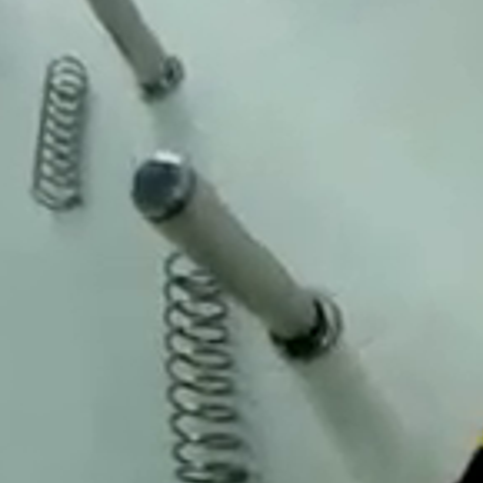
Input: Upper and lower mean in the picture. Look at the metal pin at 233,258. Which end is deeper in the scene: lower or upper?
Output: The lower end.
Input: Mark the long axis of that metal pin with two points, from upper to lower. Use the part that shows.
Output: 145,160 and 328,347
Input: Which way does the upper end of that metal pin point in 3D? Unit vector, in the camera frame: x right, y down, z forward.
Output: (-0.47, -0.48, -0.74)
